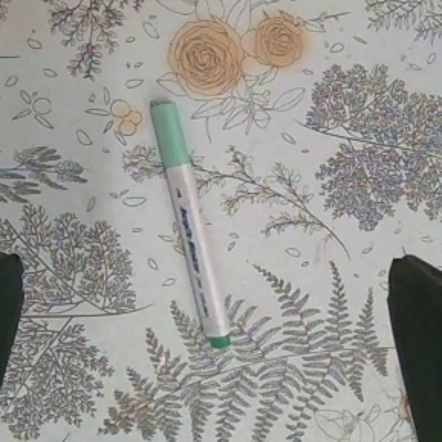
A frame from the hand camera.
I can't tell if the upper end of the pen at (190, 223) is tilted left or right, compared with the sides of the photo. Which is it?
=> left
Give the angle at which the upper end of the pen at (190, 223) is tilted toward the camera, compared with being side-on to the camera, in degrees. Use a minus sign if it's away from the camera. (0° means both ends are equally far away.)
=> 7
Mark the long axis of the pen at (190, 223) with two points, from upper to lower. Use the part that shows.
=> (161, 100) and (220, 349)
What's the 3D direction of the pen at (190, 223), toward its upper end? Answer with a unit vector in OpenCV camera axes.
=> [-0.23, -0.97, -0.12]
